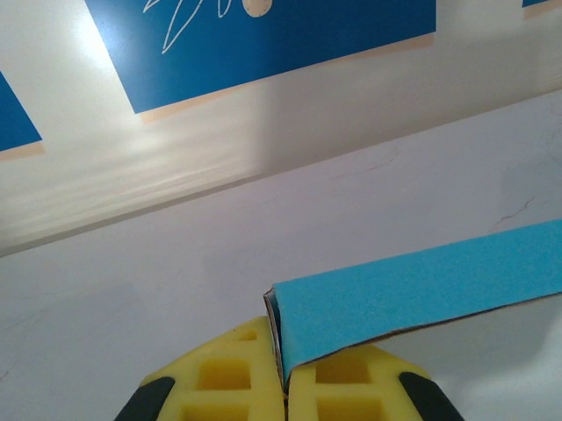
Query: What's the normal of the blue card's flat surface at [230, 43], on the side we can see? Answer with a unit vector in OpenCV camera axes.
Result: (0.17, 0.47, -0.87)
